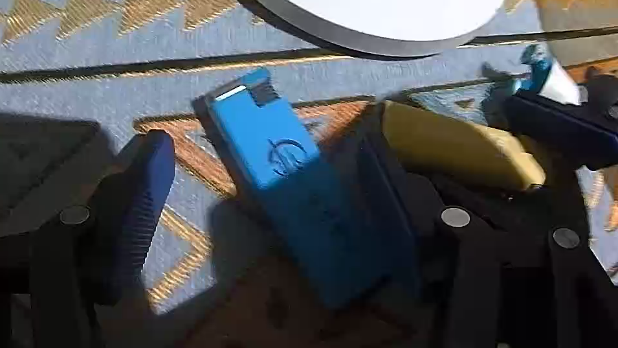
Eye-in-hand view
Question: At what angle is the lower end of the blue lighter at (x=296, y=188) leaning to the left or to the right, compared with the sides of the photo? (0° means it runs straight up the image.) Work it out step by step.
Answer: Ends: lower (x=365, y=291); upper (x=229, y=82)
Result: 33 degrees right.

